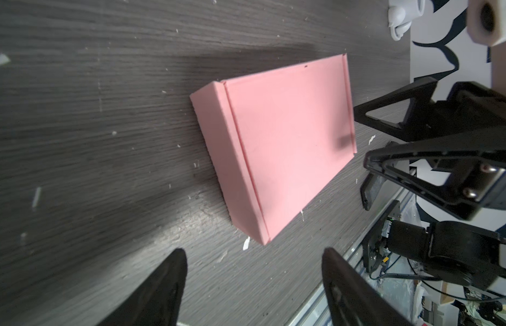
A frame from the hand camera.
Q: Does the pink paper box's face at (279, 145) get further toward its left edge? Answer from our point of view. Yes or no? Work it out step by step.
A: Normal (right, down, forward): [0.62, 0.08, -0.78]
Result: no
